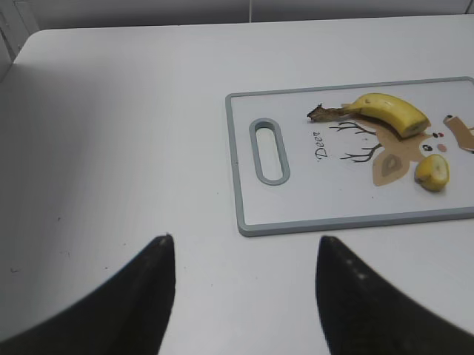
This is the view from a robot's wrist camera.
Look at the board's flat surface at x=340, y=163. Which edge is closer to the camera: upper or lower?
Lower.

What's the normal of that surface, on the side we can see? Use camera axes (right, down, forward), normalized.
x=-0.02, y=-0.62, z=-0.79

